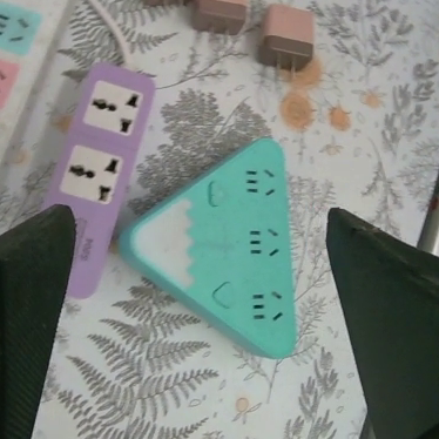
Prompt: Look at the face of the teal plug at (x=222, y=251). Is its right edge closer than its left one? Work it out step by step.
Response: Normal (right, down, forward): x=0.43, y=-0.12, z=-0.89
Result: no

